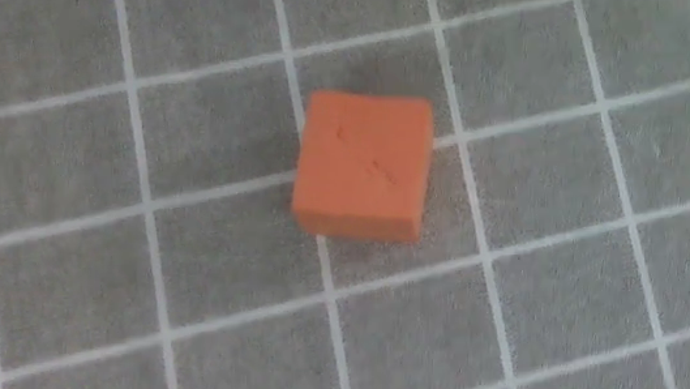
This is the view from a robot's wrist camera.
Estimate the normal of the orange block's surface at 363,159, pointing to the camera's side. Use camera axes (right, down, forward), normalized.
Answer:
[-0.02, -0.24, -0.97]
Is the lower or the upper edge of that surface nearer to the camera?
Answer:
lower
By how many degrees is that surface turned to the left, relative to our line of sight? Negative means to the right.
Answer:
0
